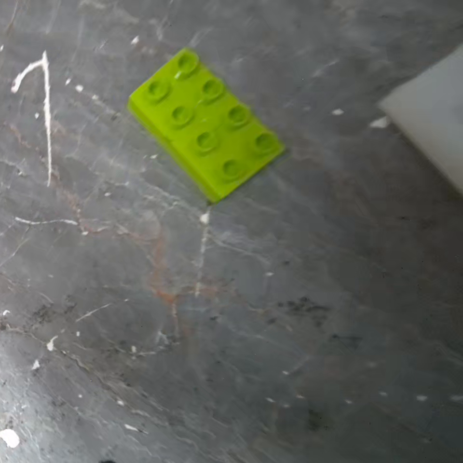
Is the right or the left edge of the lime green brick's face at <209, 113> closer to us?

The left edge.

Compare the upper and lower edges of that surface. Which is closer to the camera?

The lower edge.

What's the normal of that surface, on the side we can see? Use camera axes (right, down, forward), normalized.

x=0.38, y=-0.18, z=-0.91

